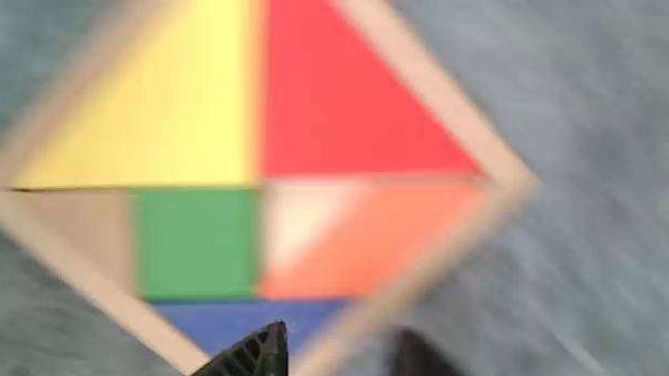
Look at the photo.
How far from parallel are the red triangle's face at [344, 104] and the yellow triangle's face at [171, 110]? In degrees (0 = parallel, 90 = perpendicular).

1 degree.

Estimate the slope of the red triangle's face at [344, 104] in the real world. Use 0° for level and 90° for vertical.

1 degree.

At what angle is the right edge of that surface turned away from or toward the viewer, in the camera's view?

5 degrees away from the viewer.

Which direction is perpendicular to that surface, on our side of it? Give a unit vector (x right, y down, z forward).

x=0.06, y=0.11, z=-0.99

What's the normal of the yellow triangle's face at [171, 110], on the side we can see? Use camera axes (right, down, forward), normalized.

x=0.04, y=0.11, z=-0.99

